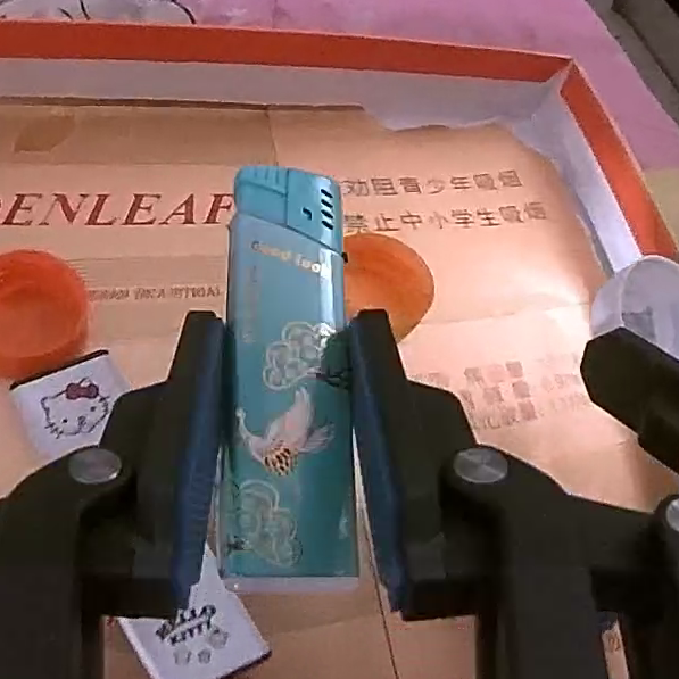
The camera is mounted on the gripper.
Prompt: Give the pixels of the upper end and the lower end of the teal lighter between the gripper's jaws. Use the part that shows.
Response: (x=285, y=166) and (x=287, y=590)

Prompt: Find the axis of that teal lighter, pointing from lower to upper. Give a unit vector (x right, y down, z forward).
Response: x=-0.04, y=-0.94, z=0.33

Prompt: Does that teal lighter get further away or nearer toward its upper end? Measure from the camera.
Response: Further away

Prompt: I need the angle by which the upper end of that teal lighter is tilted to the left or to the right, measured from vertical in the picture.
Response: 0°

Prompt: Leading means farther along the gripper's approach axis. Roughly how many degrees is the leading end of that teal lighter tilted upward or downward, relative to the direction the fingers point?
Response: 40° up

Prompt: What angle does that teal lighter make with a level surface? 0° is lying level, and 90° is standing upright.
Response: 8°

